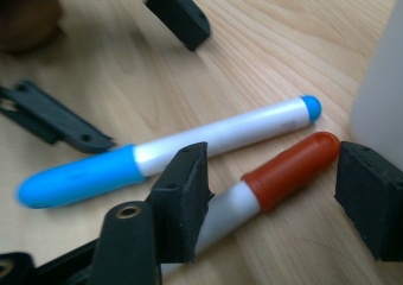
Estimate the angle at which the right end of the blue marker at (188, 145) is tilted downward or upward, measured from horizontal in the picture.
17° up.

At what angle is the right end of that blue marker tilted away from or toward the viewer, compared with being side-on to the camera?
0°.

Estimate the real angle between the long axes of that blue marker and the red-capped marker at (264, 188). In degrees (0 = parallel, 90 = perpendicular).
14°.

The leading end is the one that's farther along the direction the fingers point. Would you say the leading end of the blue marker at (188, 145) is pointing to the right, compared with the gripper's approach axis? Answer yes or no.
Yes.

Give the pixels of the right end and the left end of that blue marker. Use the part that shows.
(320, 105) and (18, 197)

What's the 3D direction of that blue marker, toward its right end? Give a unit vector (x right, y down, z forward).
[0.95, -0.30, 0.05]

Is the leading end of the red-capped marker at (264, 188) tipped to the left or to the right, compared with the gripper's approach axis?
Right.

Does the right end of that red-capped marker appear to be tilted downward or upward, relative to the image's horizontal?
Up.

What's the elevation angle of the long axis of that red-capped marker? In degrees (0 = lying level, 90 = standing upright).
6°.

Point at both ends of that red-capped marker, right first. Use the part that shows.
(337, 138) and (188, 240)

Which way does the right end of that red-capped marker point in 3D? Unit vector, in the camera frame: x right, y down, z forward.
[0.85, -0.52, 0.06]

